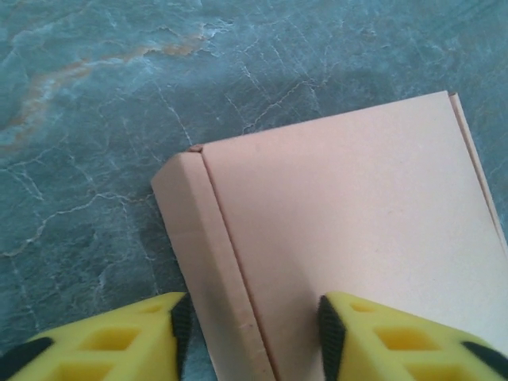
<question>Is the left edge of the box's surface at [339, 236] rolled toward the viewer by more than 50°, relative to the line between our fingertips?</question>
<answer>no</answer>
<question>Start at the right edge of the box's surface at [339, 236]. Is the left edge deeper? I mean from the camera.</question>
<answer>no</answer>
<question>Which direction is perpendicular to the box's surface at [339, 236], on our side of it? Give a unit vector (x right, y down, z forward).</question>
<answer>[0.48, -0.16, -0.86]</answer>
